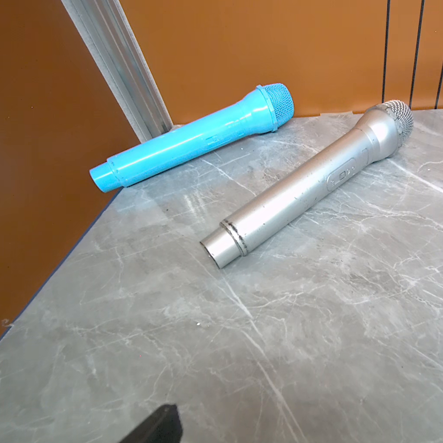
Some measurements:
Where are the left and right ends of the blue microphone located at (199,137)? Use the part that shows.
(95,182) and (291,97)
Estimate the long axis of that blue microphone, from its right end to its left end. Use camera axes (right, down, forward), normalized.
[-0.89, 0.45, 0.05]
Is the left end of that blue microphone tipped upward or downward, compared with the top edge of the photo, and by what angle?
Down by 23°.
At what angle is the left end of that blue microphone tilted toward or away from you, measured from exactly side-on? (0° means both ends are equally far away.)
0°.
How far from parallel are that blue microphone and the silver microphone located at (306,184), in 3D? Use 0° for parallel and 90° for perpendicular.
14°.
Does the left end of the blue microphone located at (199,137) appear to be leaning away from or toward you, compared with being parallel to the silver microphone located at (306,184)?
Away.
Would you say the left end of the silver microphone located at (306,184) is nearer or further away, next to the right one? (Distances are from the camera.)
Nearer.
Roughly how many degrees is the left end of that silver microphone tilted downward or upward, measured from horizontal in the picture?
Down by 37°.
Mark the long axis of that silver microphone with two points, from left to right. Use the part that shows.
(211,257) and (409,107)
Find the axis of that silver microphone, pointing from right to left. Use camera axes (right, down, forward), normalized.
[-0.80, 0.58, -0.14]
